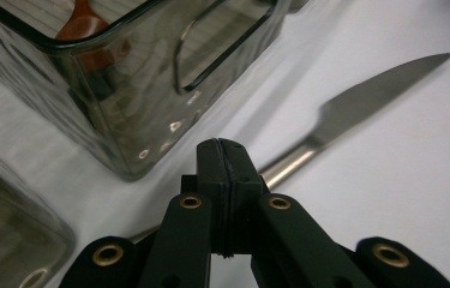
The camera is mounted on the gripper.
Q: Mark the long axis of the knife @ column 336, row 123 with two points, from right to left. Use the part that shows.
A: column 438, row 44 and column 263, row 180
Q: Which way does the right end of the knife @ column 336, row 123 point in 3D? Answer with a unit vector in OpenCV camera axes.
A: (0.77, -0.52, 0.38)
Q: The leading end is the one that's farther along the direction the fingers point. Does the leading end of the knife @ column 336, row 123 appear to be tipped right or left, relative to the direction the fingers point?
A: Right.
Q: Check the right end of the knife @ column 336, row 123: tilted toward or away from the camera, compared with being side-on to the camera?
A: Away from the camera.
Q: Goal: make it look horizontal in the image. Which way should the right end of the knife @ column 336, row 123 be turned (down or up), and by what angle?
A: Turn it 38 degrees down.
